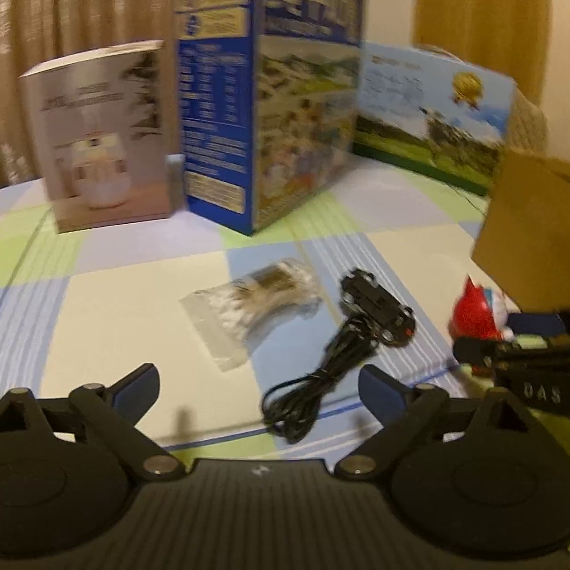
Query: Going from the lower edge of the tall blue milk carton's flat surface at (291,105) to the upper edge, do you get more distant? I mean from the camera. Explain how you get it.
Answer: Normal (right, down, forward): [0.82, 0.42, -0.40]
Result: No
